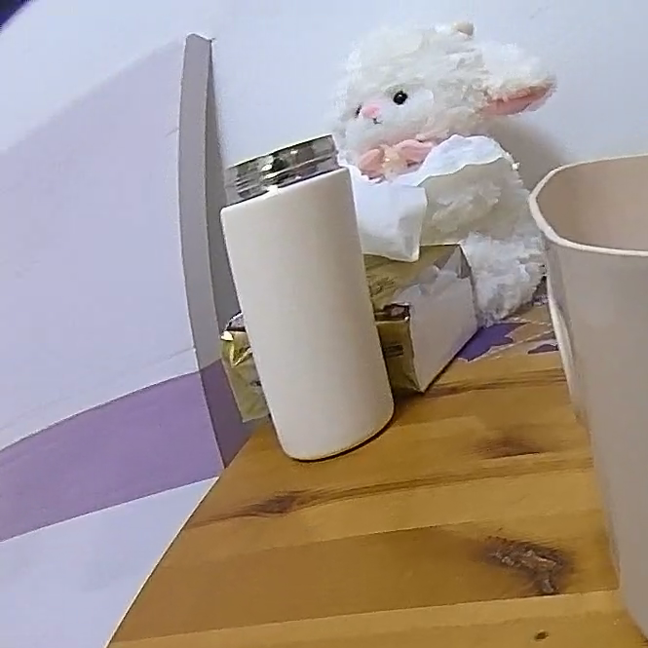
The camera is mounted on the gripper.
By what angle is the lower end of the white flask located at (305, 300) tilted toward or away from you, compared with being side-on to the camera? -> Away from me by 13°
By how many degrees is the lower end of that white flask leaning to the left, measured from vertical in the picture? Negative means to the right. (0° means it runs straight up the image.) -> -11
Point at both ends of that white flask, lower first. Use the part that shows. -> (341, 450) and (281, 148)
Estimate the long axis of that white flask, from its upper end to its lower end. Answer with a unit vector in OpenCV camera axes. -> x=0.26, y=0.93, z=0.26
